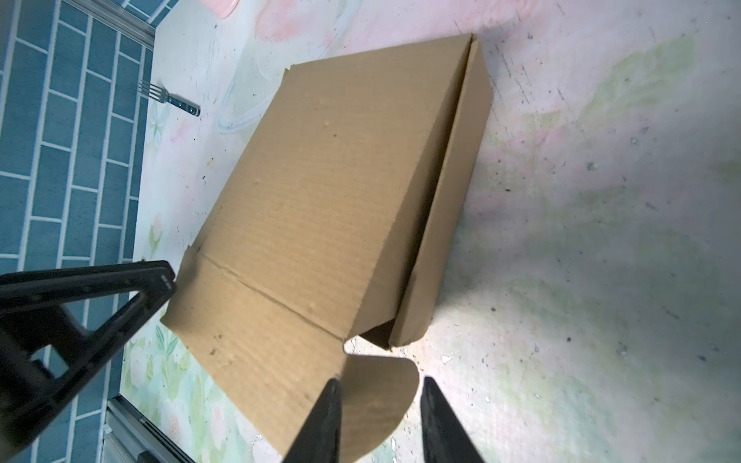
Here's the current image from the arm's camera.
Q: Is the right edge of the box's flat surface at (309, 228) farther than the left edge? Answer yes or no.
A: No.
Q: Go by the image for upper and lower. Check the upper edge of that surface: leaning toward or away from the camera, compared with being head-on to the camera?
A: Away.
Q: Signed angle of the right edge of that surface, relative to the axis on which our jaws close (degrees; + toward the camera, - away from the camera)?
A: 27
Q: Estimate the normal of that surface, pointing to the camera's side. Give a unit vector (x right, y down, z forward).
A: (-0.47, -0.39, -0.79)
